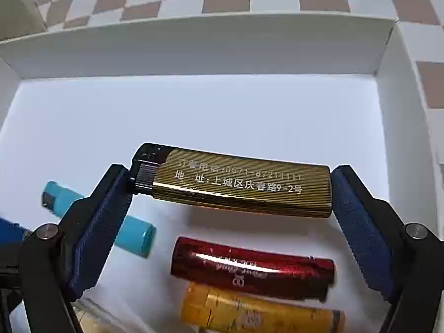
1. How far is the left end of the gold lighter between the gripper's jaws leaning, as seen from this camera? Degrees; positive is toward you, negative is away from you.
-1
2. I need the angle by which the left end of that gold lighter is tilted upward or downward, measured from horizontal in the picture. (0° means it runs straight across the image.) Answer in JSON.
{"direction": "up", "degrees": 8}
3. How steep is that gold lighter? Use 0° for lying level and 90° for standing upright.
9 deg
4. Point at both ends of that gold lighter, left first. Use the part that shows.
(131, 165) and (334, 194)
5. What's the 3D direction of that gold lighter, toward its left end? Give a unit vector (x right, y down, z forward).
(-0.99, -0.15, 0.06)
